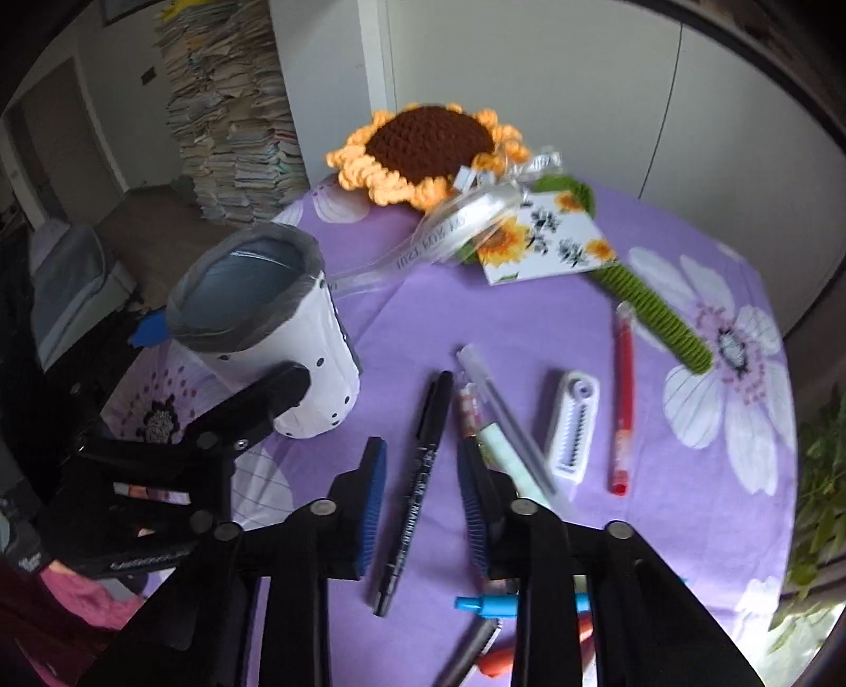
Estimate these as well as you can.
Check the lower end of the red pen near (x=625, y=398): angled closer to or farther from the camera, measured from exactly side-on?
closer to the camera
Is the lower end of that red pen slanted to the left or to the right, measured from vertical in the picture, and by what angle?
to the left by 1°
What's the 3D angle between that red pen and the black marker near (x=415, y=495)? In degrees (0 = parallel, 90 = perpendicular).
5°
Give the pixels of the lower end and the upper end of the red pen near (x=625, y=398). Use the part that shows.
(x=617, y=495) and (x=621, y=302)
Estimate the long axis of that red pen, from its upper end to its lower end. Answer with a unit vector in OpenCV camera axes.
[-0.32, 0.78, -0.53]
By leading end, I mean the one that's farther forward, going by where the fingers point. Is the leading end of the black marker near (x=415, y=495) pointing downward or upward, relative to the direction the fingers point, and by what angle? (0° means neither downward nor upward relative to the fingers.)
upward by 46°
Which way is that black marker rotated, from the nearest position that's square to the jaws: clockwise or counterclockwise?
clockwise
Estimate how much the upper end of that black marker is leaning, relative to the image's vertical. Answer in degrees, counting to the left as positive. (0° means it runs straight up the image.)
-15
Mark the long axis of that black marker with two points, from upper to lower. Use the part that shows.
(x=446, y=371) and (x=381, y=616)
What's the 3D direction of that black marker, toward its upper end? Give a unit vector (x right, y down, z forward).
[0.24, -0.82, 0.52]
